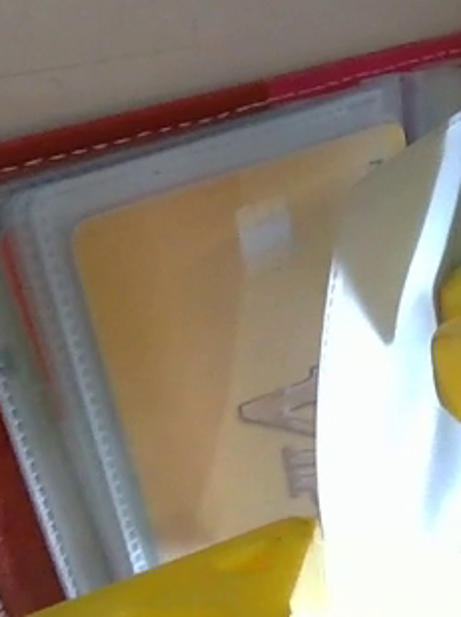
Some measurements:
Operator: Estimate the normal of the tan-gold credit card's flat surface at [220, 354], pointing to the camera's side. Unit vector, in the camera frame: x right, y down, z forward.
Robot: x=0.43, y=0.31, z=-0.85
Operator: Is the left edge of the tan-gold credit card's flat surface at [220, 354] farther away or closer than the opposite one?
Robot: Closer.
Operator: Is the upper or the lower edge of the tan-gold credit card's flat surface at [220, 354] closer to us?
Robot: Upper.
